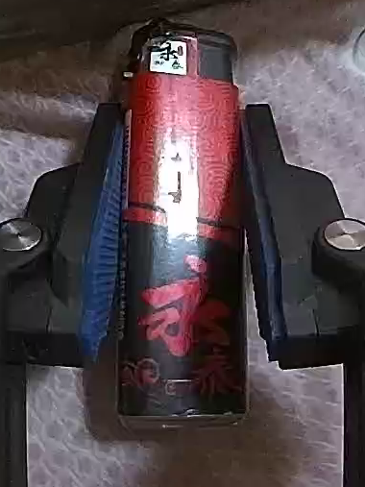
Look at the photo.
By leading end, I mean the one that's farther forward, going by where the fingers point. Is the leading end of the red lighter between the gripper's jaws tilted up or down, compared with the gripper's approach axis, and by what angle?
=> 40 deg up
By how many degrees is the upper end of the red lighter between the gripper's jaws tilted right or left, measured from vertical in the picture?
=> 2 deg right
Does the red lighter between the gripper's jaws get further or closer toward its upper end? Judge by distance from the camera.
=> further
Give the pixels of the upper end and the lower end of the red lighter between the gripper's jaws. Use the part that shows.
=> (187, 23) and (175, 426)
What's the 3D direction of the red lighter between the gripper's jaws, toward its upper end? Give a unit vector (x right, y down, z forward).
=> [0.03, -0.99, 0.15]
